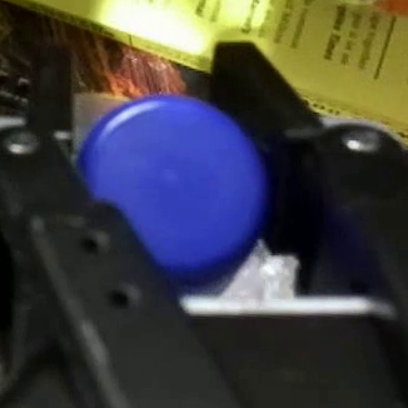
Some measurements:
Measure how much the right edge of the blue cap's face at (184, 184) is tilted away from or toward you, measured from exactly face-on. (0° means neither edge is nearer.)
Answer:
8 degrees away from me
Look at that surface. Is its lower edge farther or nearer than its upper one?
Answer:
nearer
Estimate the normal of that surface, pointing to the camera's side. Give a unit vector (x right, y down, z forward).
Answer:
x=0.15, y=-0.28, z=-0.95
